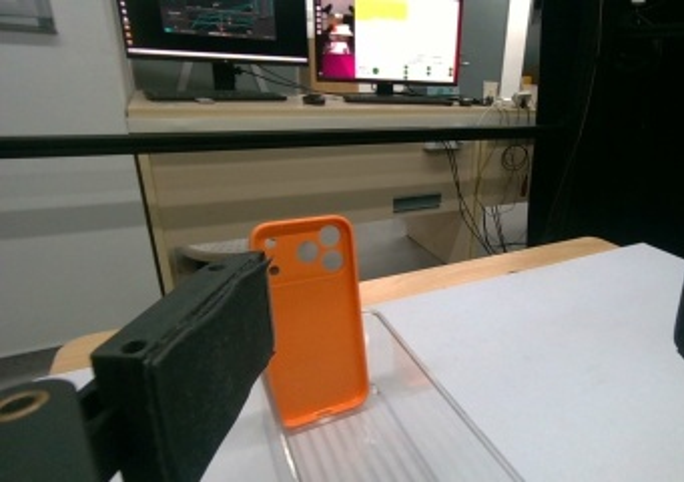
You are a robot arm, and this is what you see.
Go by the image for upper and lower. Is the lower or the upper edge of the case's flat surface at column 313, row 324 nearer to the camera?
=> the upper edge
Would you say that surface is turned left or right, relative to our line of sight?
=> right
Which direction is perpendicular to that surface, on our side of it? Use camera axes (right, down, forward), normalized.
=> x=0.29, y=0.10, z=-0.95
